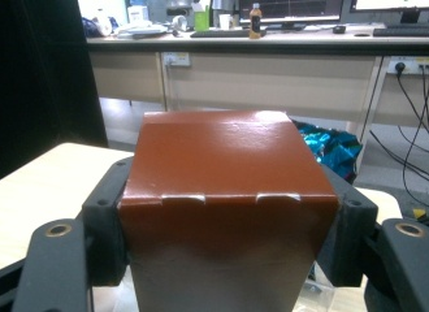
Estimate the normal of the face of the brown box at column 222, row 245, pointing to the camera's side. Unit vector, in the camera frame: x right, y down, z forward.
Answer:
[0.10, 0.54, -0.83]
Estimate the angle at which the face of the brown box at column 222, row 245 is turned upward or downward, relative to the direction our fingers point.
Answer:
15 degrees down.
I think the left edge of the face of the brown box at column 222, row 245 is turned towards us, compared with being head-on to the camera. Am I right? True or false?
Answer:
True.
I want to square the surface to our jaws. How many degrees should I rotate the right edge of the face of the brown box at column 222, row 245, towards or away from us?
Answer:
Turn it 2 degrees towards us.
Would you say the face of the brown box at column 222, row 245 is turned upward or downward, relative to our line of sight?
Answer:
Down.
